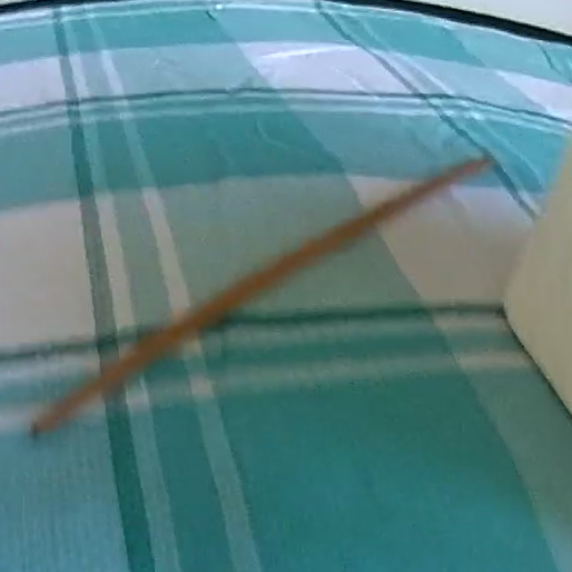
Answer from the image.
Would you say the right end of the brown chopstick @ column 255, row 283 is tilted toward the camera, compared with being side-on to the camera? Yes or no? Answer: no
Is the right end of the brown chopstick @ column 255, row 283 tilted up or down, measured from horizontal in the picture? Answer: up
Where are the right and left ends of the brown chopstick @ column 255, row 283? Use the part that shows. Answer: column 490, row 159 and column 32, row 433
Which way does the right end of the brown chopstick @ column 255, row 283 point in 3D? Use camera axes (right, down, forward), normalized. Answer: [0.62, -0.40, 0.67]
